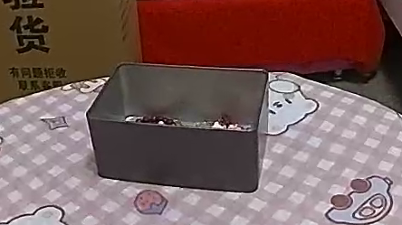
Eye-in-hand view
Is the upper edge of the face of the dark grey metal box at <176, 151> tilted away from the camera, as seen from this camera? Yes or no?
No
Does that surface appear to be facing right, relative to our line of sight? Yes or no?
No
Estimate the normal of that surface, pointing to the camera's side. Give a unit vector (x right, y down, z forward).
[-0.19, 0.57, -0.80]
